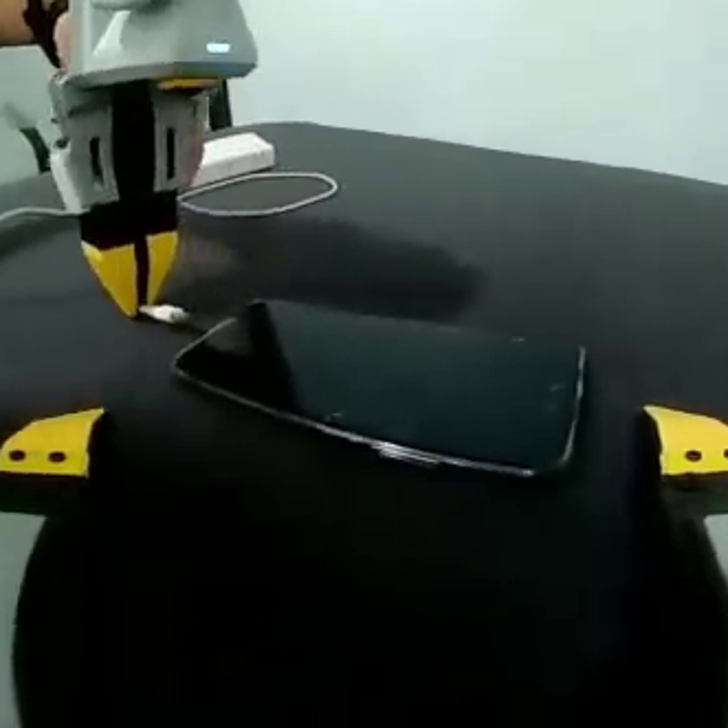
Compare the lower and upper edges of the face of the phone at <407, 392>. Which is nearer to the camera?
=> The lower edge.
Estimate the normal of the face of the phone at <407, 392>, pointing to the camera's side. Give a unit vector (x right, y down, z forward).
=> x=-0.08, y=-0.81, z=-0.58
